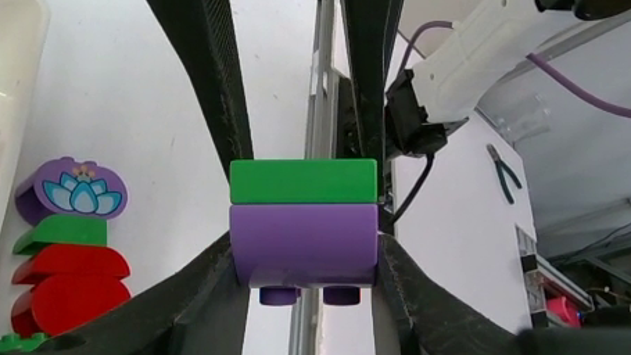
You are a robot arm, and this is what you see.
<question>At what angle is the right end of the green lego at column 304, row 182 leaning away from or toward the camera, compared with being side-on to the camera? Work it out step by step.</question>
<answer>Ends: right column 376, row 182; left column 230, row 183
Axis, left to right (right, down, forward): [1.00, -0.01, -0.05]
Result: toward by 4 degrees</answer>
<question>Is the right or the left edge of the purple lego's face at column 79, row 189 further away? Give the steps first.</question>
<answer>Normal (right, down, forward): [0.71, -0.36, -0.60]
Result: right</answer>
